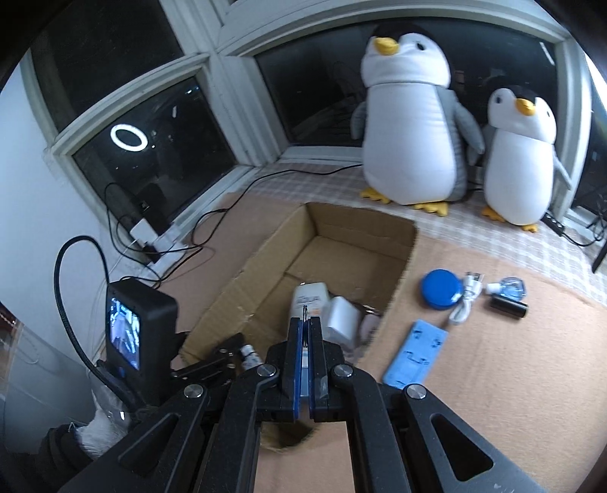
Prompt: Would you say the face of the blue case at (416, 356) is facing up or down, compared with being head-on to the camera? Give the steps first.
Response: Normal (right, down, forward): (-0.31, -0.61, -0.72)
Result: up

